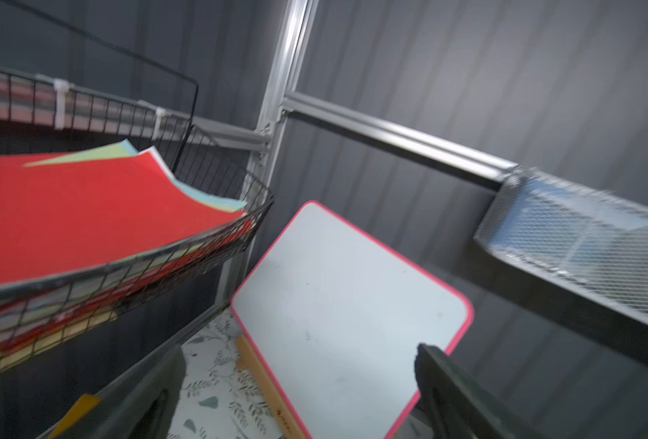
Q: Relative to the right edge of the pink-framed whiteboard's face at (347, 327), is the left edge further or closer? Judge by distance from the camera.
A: further
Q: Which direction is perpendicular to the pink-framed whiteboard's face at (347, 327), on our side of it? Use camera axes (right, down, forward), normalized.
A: [-0.40, -0.44, -0.80]
